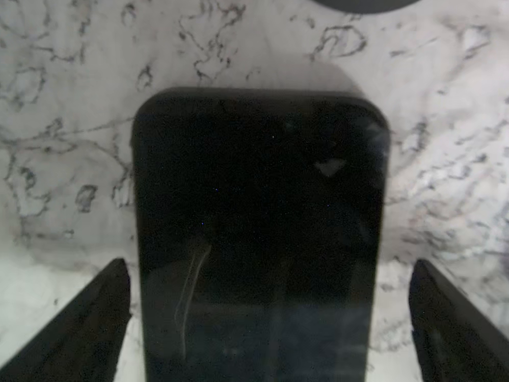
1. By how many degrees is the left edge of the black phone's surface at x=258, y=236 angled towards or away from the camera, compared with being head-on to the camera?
Towards by 1°.
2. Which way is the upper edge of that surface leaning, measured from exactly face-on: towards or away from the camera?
Towards.
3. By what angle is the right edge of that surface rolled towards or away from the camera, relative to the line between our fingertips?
Away by 1°.
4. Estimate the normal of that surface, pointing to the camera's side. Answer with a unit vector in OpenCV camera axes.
(0.00, 0.48, -0.88)
